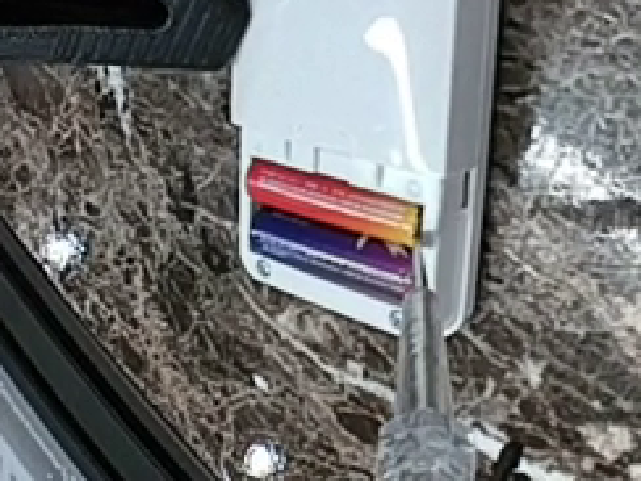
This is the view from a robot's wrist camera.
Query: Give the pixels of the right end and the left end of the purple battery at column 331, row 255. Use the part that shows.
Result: column 413, row 279 and column 249, row 230
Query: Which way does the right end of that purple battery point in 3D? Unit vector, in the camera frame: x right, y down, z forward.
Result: [0.77, 0.22, -0.60]
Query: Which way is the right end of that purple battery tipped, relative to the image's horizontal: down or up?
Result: down
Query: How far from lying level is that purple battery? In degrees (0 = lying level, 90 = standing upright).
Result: 1 degree
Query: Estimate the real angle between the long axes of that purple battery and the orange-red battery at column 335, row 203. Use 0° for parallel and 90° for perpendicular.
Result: 1 degree
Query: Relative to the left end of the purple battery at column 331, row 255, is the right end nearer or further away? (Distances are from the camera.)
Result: nearer
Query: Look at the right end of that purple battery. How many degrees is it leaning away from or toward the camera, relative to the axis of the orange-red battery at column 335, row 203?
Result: 0 degrees
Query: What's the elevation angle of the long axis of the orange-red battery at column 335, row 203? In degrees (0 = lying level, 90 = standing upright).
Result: 1 degree
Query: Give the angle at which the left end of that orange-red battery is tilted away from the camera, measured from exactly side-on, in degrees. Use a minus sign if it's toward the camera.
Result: 37
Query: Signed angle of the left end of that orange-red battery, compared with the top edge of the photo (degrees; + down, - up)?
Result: -16
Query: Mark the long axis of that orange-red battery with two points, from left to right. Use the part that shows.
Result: column 247, row 177 and column 423, row 228
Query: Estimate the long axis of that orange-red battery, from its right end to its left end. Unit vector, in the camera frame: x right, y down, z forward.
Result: [-0.76, -0.25, 0.60]
